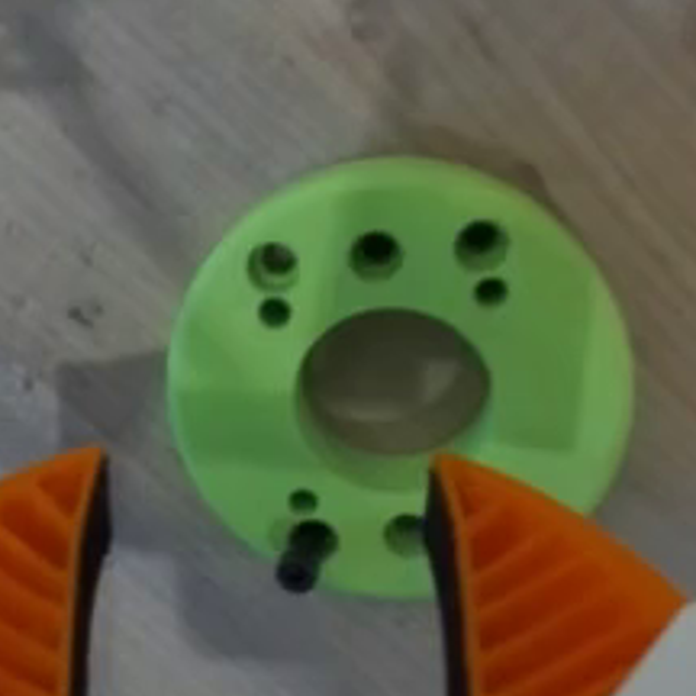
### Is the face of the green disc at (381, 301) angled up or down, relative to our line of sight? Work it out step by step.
Normal (right, down, forward): x=-0.06, y=0.31, z=-0.95
Result: Down.

